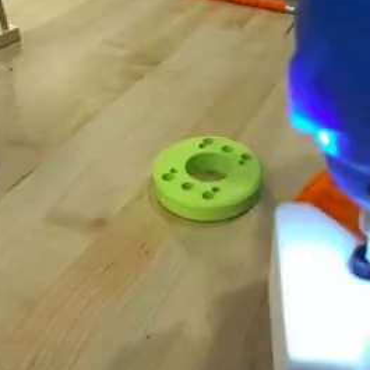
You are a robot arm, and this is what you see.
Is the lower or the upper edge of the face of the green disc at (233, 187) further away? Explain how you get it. Normal (right, down, forward): (-0.02, -0.74, -0.67)
Result: the upper edge
